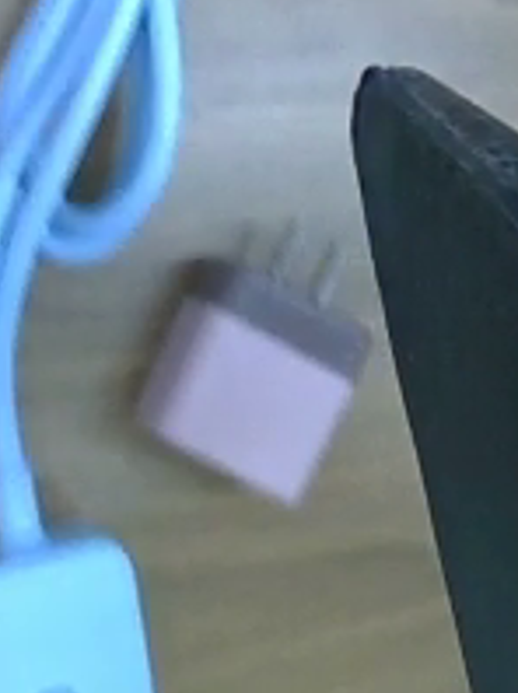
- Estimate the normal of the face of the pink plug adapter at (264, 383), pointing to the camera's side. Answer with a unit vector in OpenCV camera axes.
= x=0.38, y=0.14, z=-0.91
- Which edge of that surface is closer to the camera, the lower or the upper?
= the upper edge
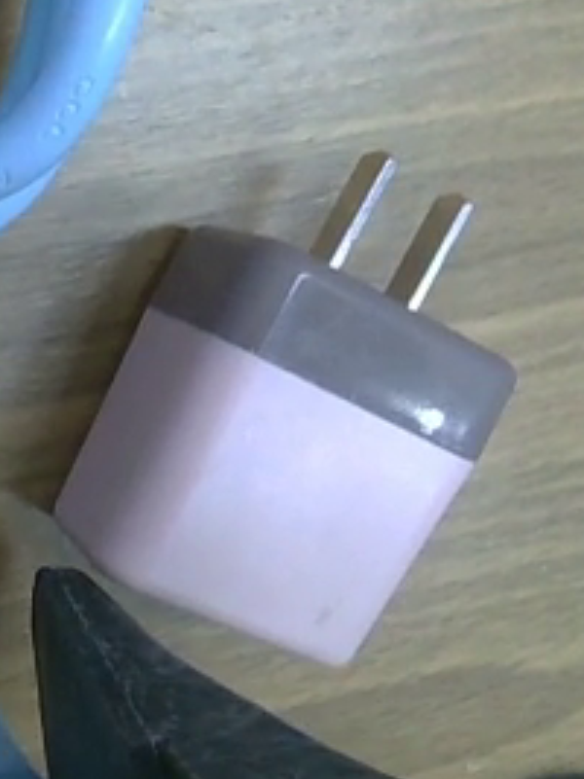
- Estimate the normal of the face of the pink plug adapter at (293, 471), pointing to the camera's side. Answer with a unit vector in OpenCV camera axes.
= x=0.47, y=0.24, z=-0.85
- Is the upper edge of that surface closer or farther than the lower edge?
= closer
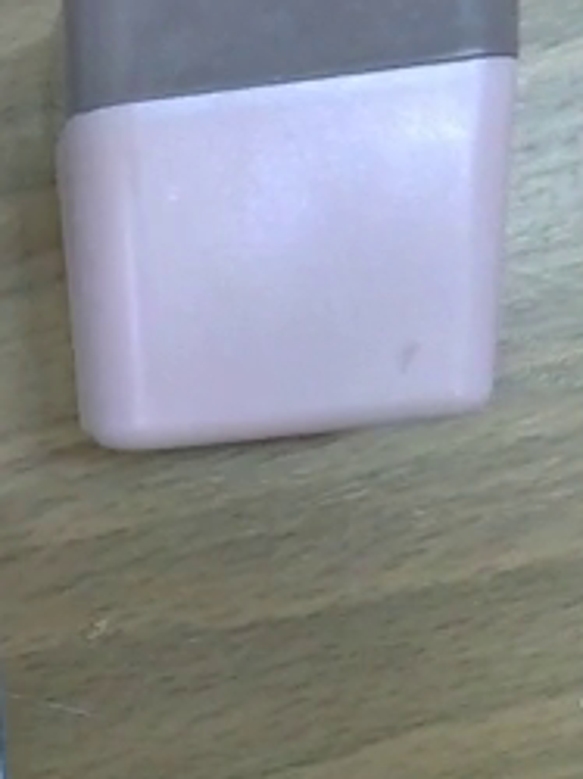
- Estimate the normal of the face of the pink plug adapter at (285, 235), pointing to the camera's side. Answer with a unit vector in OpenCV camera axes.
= x=0.26, y=0.05, z=-0.97
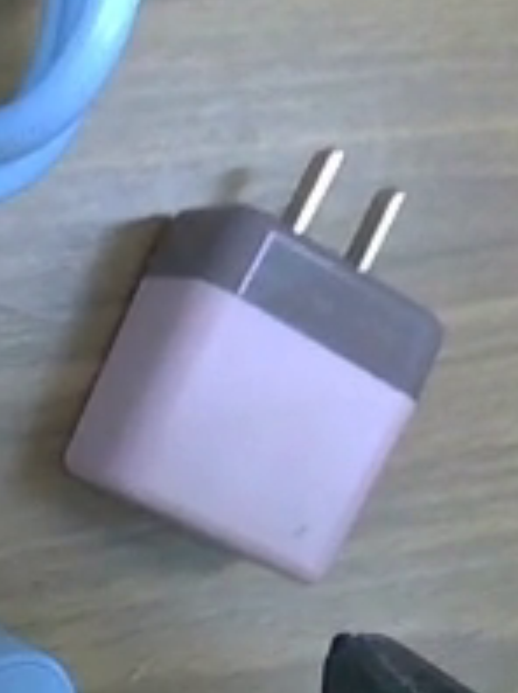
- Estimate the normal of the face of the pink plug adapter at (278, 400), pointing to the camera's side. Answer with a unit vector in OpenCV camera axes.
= x=0.46, y=0.05, z=-0.88
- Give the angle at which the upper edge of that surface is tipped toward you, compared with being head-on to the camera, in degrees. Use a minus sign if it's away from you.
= 6
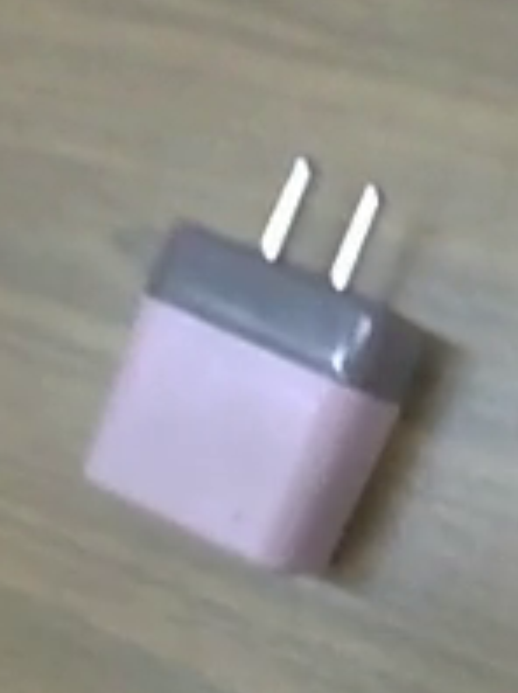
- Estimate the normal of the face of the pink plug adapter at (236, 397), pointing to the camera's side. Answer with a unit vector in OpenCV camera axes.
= x=-0.36, y=-0.14, z=-0.92
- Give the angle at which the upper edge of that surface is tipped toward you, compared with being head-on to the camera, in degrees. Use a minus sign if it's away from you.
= -6
